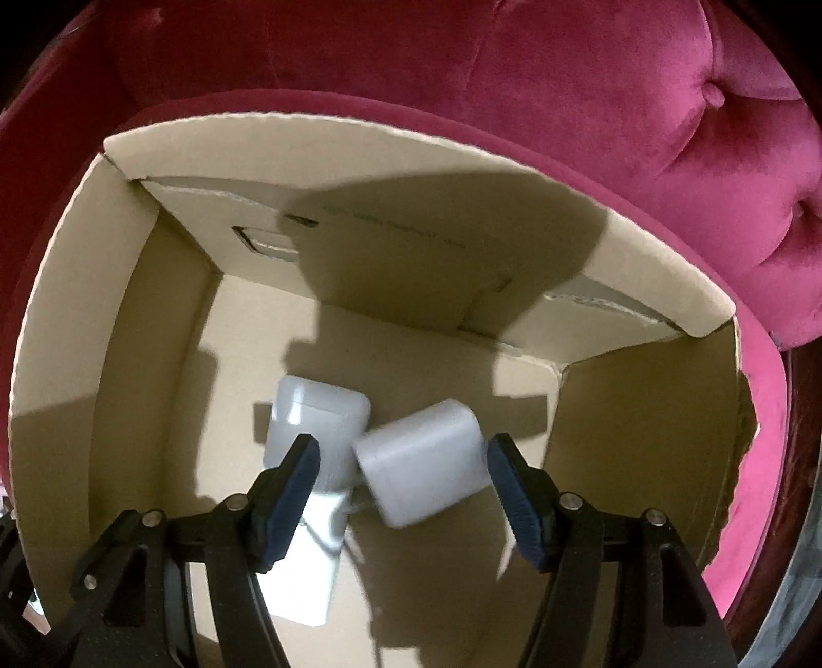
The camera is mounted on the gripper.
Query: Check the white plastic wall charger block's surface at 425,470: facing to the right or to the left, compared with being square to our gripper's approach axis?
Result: To the right.
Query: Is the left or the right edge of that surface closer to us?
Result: The left edge.
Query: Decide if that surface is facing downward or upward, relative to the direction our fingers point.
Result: Upward.
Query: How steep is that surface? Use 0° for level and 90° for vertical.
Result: 11 deg.
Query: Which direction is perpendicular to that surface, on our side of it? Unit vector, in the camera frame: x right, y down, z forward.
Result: x=0.24, y=-0.11, z=-0.97
